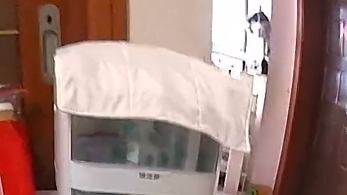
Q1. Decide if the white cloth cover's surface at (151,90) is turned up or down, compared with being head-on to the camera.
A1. up

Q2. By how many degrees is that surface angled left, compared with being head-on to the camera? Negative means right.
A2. -19

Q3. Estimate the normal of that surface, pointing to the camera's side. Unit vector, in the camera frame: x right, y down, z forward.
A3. [0.33, -0.47, -0.82]

